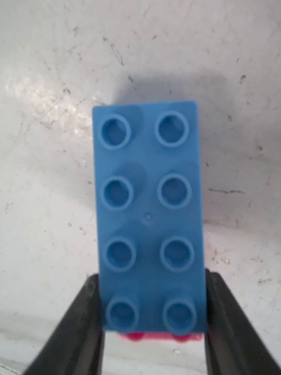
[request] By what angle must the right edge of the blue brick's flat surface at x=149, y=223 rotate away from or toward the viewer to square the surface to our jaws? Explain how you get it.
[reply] Normal (right, down, forward): [-0.11, 0.17, -0.98]
Line between the fingertips: [1.00, 0.01, -0.05]
Result: Turn it away from the viewer by 3 degrees
